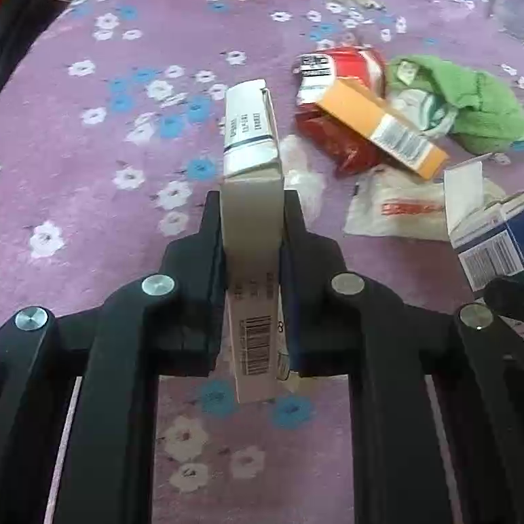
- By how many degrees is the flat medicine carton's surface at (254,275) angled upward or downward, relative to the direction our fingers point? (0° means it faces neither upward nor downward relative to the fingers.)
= 8° downward.
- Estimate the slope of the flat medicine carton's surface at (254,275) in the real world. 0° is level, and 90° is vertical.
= 71°.
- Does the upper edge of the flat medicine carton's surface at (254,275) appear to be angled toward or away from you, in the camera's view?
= Toward me.
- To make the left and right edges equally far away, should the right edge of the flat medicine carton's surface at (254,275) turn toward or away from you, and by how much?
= Turn it 3° toward me.
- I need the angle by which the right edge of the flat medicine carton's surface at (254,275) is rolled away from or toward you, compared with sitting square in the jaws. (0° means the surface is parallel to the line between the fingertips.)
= 2° away from me.
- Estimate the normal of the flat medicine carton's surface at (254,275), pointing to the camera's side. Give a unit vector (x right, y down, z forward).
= x=0.05, y=0.72, z=-0.70
